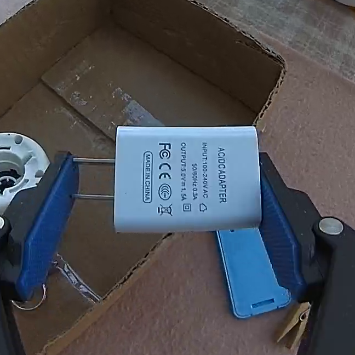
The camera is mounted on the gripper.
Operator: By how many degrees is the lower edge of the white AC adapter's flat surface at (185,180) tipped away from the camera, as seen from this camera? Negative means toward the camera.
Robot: -7
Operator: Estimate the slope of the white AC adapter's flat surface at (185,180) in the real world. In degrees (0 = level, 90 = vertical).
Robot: 11 degrees
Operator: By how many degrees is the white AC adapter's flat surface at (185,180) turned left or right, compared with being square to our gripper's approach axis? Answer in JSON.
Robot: {"direction": "right", "degrees": 1}
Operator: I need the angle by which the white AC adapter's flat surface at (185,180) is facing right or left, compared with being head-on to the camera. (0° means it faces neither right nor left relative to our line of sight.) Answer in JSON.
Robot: {"direction": "right", "degrees": 5}
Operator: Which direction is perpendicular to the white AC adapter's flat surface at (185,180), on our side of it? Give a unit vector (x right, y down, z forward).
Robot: (0.06, -0.13, -0.99)
